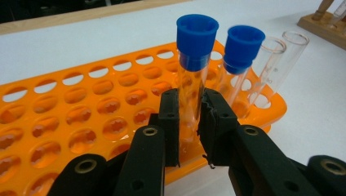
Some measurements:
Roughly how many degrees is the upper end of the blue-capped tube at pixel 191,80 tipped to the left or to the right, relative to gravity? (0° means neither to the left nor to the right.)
Left by 3 degrees.
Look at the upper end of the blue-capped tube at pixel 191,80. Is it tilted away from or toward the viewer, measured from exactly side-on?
Toward.
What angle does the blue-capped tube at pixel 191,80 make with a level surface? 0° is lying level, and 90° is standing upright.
83 degrees.
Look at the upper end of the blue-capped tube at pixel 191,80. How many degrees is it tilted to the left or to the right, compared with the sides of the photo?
Right by 4 degrees.
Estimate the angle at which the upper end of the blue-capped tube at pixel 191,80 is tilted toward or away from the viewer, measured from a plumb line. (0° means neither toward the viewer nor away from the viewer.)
Away by 6 degrees.
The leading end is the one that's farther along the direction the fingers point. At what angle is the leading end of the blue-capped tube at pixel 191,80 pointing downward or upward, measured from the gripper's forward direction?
Down by 65 degrees.
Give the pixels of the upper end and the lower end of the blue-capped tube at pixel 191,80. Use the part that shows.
196,14 and 188,142
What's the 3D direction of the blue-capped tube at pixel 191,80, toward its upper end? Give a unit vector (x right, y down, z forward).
(-0.02, -0.73, -0.68)
